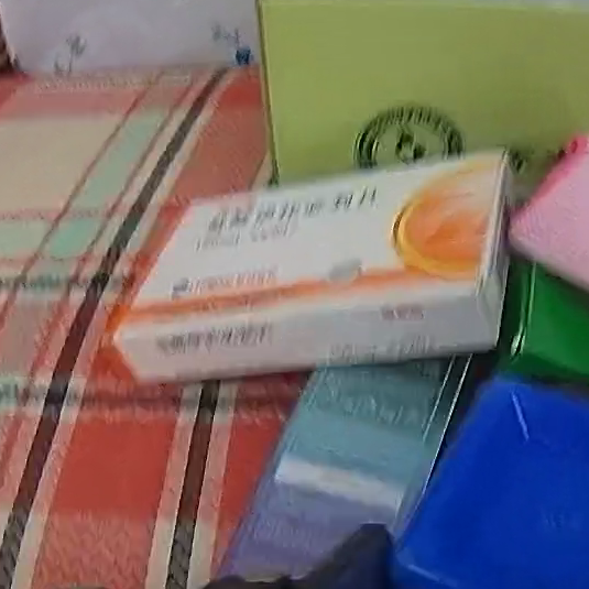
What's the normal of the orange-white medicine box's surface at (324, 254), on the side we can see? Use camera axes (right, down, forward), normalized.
(-0.38, -0.74, -0.56)
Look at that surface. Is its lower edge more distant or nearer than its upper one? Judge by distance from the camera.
Nearer.
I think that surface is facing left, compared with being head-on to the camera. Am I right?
Yes.
